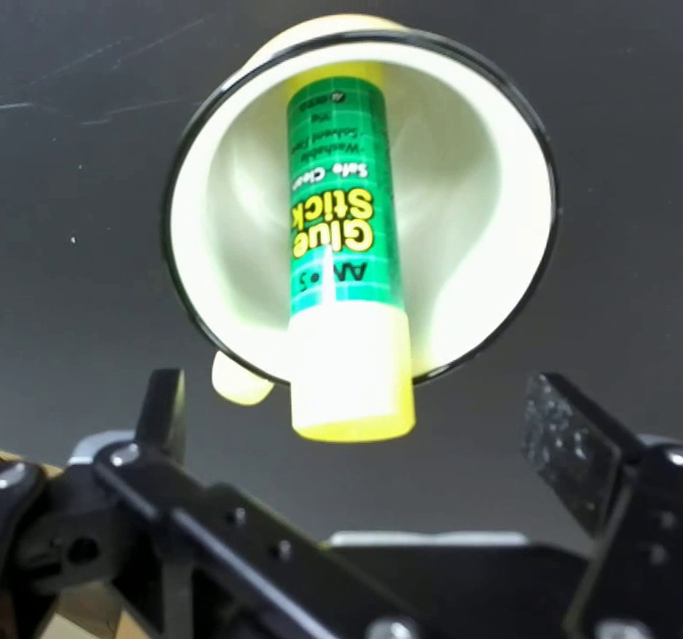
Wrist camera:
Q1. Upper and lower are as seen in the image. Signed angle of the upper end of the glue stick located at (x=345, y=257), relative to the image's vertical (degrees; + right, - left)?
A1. -3

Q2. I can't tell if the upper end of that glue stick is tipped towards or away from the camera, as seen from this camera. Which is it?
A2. Away

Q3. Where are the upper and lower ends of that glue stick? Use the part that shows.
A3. (x=335, y=64) and (x=355, y=441)

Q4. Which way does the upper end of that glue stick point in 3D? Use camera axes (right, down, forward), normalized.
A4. (-0.05, -0.97, 0.25)

